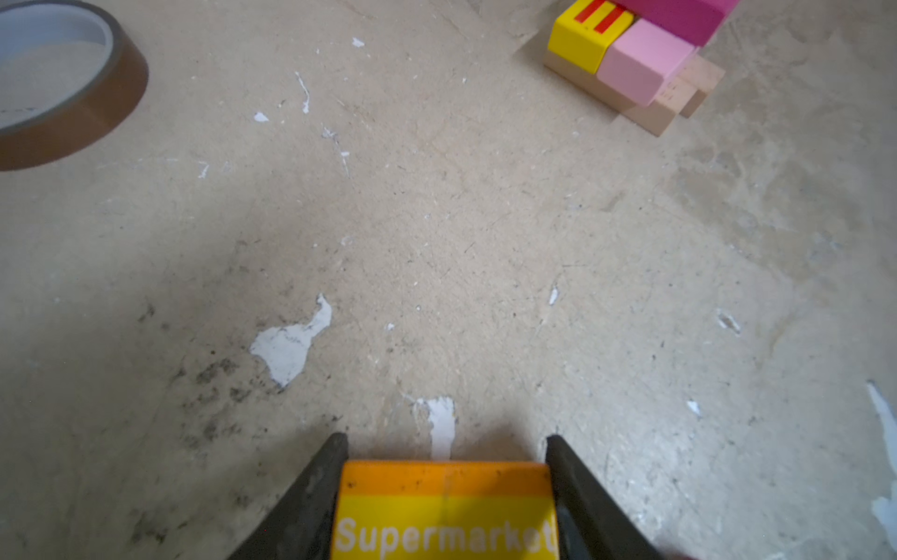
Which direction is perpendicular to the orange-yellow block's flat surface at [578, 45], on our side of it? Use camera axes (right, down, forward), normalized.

[-0.63, 0.68, -0.38]

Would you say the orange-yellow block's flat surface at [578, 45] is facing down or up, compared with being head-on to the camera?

down

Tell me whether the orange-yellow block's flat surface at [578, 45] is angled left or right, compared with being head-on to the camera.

left

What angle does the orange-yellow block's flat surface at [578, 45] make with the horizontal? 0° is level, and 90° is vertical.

88°

